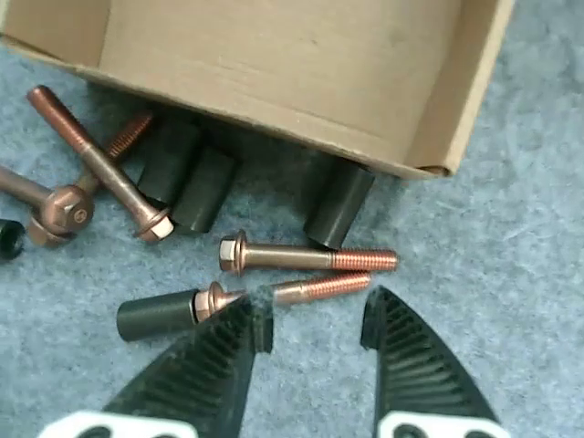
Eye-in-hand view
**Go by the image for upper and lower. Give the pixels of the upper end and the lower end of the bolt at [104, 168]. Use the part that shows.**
[33, 89] and [165, 237]

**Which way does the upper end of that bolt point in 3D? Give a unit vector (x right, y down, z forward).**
x=-0.63, y=-0.76, z=-0.12

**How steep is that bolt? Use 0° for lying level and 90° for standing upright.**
5°

